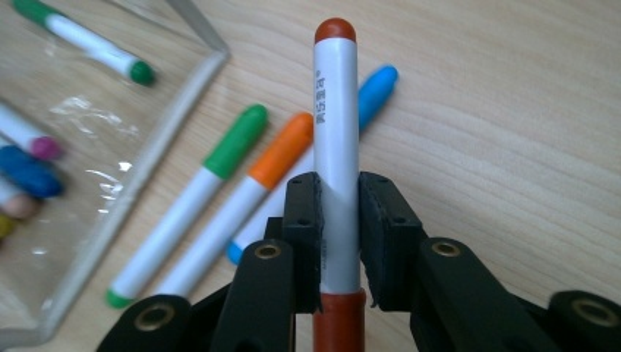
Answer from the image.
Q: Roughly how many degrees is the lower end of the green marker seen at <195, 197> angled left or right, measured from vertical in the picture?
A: 37° left
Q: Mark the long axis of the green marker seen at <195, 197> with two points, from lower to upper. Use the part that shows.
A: <113, 306> and <263, 107>
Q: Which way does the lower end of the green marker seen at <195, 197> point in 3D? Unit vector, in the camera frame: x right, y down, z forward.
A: (-0.58, 0.81, -0.09)
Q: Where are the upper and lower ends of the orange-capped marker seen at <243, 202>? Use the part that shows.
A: <311, 116> and <165, 299>
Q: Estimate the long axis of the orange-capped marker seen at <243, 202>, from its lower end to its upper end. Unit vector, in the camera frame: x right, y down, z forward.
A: (0.62, -0.78, 0.07)
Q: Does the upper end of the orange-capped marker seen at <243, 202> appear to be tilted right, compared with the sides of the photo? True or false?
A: true
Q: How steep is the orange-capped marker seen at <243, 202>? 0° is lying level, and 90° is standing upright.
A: 2°
